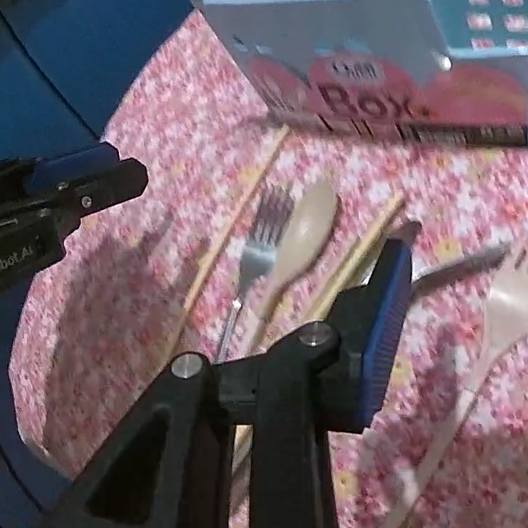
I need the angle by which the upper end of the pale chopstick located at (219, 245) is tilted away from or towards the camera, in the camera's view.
6 deg away
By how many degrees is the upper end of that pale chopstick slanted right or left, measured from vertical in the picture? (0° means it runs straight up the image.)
28 deg right
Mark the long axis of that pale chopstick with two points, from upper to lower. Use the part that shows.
(288, 128) and (161, 365)
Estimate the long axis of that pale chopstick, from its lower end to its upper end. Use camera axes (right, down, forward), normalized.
x=0.48, y=-0.87, z=0.10
